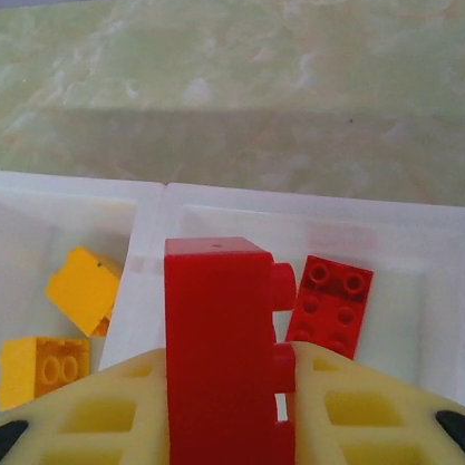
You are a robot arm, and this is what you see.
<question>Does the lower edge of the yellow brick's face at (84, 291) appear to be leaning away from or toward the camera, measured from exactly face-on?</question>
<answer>toward the camera</answer>
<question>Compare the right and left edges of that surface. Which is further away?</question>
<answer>the left edge</answer>
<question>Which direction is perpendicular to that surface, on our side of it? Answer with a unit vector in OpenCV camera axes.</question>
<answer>[-0.25, -0.23, -0.94]</answer>
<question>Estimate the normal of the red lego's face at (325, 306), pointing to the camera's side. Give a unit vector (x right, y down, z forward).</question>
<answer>[-0.25, -0.25, -0.94]</answer>
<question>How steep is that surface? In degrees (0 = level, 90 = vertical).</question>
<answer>0 degrees</answer>
